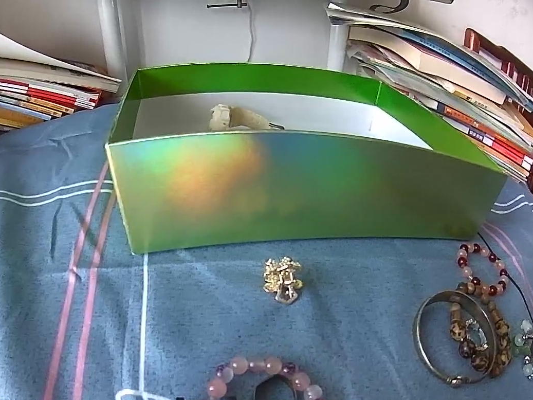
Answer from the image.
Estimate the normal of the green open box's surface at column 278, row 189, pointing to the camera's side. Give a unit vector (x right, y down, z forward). x=0.24, y=0.58, z=-0.78
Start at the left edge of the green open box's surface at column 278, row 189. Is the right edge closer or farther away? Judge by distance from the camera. farther away
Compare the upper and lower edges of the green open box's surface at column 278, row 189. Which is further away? the lower edge
